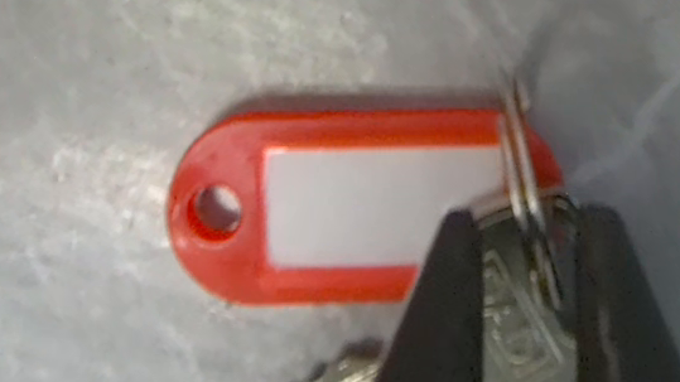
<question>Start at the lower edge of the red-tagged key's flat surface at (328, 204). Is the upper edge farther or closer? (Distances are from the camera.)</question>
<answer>closer</answer>
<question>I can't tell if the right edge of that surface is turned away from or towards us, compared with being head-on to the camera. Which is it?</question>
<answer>towards us</answer>
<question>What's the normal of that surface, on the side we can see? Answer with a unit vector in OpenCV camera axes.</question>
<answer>(-0.21, 0.34, -0.91)</answer>
